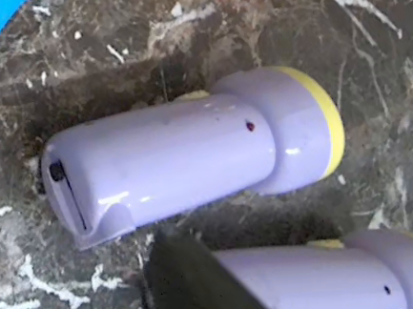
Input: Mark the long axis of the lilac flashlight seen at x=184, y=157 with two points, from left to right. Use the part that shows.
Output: x=47, y=197 and x=338, y=111
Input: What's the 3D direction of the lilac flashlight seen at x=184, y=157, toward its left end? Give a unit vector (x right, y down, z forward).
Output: x=-0.69, y=0.25, z=-0.68
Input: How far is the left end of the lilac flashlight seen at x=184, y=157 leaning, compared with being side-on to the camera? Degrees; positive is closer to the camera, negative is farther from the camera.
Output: 43
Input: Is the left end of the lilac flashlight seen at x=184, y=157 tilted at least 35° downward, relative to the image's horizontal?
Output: no
